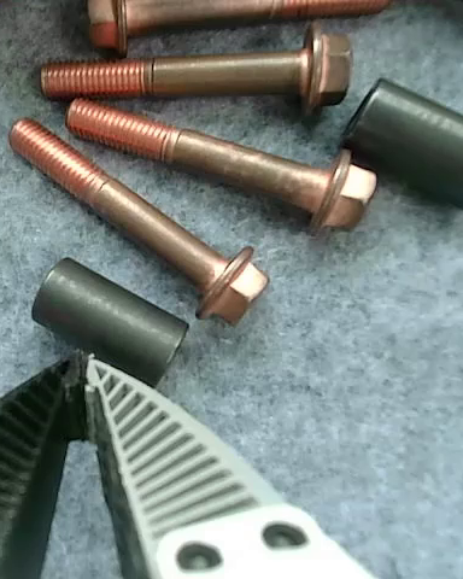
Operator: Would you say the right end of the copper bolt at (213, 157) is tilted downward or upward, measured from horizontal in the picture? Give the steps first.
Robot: Ends: right (366, 207); left (68, 110)
Result: downward
